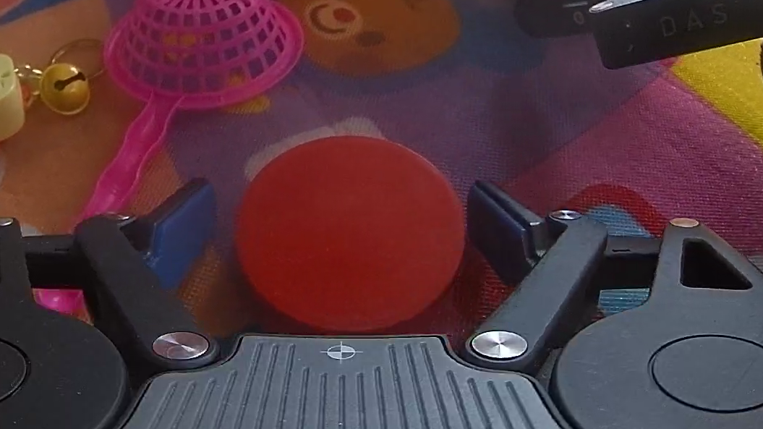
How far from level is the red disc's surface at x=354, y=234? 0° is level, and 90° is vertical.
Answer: 6 degrees.
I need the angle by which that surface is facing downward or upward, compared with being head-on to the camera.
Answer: Up by 24 degrees.
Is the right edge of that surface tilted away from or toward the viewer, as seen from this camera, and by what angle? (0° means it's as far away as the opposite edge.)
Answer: Away by 1 degree.
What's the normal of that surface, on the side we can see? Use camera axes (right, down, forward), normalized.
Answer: (0.06, -0.45, -0.89)
